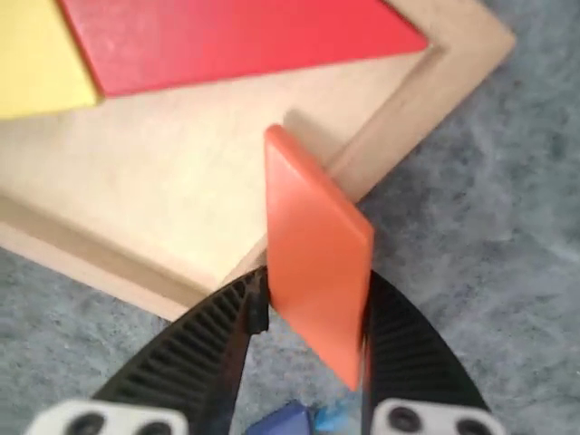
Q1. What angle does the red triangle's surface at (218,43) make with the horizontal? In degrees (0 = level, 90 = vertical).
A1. 3°.

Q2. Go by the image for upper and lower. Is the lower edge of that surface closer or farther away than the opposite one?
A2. Farther away.

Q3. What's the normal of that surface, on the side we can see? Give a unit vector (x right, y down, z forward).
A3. [-0.05, 0.63, -0.77]

